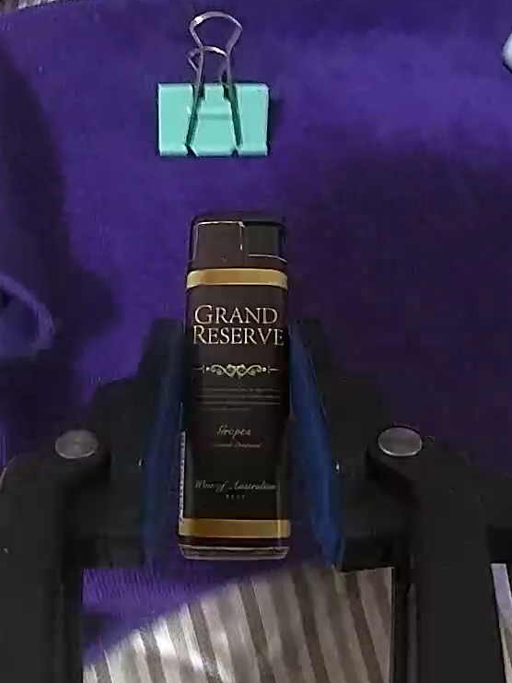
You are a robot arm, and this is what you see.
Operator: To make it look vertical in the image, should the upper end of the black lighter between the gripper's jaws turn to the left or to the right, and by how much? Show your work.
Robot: Ends: upper x=237, y=216; lower x=237, y=561
Result: 0 degrees
